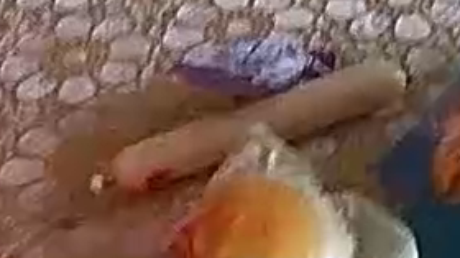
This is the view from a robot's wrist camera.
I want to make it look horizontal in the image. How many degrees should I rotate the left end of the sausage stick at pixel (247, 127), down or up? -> Turn it up by 19 degrees.
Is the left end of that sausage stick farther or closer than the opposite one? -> Closer.
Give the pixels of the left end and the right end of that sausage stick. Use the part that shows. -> (92, 182) and (403, 72)
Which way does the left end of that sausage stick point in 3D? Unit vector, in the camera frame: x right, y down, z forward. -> (-0.92, 0.32, -0.21)
